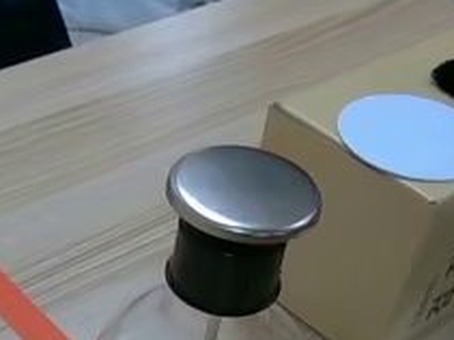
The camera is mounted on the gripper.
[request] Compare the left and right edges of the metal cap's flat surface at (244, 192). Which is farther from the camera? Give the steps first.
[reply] Normal (right, down, forward): x=0.18, y=-0.80, z=-0.57
Result: Right
